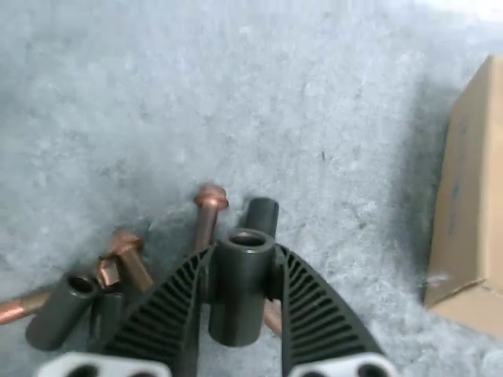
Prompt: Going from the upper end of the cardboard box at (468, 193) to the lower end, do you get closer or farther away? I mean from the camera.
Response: Closer.

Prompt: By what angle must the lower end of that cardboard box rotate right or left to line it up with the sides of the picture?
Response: Turn it right by 4 degrees.

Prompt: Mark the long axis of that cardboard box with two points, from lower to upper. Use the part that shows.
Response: (458, 327) and (477, 58)

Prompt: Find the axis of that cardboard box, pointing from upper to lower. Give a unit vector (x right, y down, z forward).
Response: x=-0.37, y=0.79, z=-0.50

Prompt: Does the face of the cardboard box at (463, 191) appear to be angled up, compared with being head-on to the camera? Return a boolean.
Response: True

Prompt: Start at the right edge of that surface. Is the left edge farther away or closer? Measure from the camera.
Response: Farther away.

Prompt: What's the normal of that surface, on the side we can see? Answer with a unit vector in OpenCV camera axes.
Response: x=-0.93, y=-0.34, z=0.17

